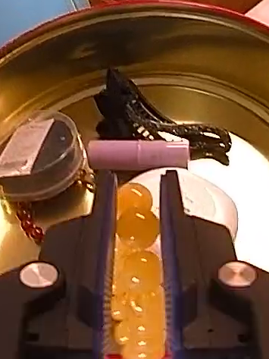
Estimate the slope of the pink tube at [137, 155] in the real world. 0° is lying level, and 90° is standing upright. 5°
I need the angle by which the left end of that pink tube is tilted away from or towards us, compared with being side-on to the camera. away by 12°
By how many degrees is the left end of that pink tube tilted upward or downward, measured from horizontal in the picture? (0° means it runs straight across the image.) down by 3°
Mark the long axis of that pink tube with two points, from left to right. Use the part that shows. [86, 157] and [189, 152]
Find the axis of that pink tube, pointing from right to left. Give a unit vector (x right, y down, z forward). [-0.98, 0.03, 0.22]
